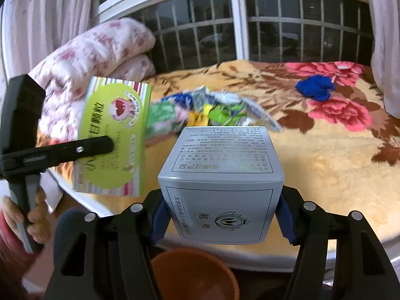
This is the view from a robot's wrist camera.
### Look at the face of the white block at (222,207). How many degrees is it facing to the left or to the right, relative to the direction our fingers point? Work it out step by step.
Normal (right, down, forward): (-0.14, 0.51, -0.85)
Fingers: (0.13, -0.36, 0.92)
Result: to the left by 1 degree

